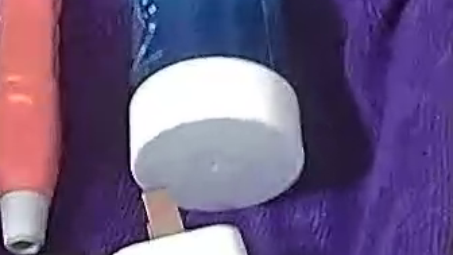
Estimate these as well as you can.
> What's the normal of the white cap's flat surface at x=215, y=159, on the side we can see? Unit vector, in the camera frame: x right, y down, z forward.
x=0.06, y=0.77, z=-0.63
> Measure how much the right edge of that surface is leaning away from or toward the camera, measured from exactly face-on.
5 degrees away from the camera
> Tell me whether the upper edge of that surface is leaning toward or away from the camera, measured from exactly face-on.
toward the camera
